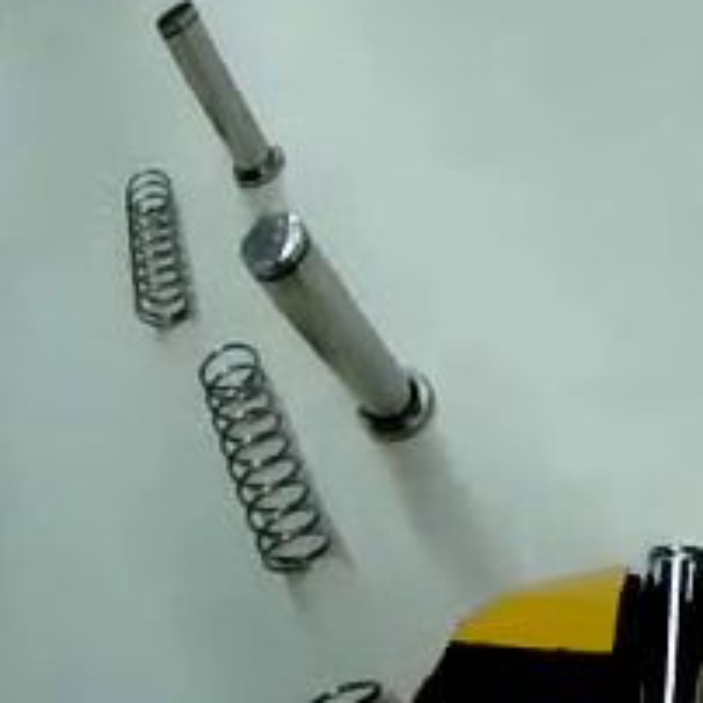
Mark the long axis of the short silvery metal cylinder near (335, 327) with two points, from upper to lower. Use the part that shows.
(257, 220) and (419, 429)
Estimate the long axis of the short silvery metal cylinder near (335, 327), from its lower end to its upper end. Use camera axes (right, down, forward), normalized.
[-0.40, -0.48, -0.78]
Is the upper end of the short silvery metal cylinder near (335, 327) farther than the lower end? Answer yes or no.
no
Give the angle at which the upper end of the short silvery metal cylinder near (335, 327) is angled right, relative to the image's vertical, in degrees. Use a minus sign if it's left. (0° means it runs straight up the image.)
-38
